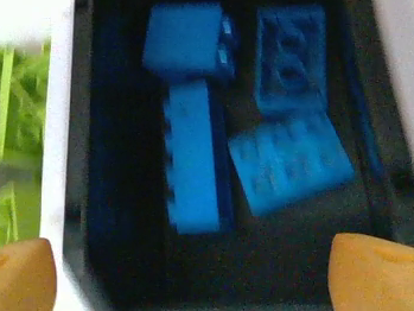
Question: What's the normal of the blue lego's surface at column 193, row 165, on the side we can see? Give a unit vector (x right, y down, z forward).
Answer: (-0.26, -0.20, -0.94)

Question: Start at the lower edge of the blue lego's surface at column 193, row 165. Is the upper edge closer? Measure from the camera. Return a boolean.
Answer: false

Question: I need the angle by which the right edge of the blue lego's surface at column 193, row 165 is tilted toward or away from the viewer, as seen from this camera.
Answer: 17 deg toward

